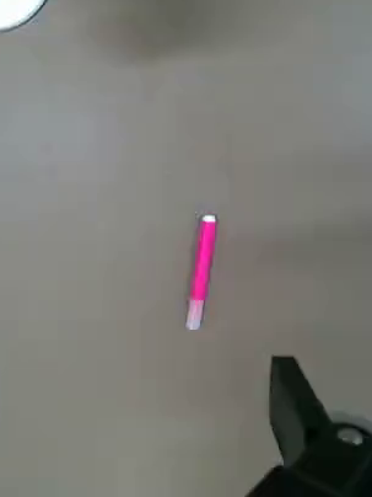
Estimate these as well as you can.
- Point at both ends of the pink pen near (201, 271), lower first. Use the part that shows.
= (193, 329) and (210, 214)
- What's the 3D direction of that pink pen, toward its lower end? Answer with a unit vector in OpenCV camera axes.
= x=-0.14, y=0.97, z=0.21
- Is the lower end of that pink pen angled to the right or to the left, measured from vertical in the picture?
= To the left.
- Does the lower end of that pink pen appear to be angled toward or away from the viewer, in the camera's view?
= Away from the viewer.
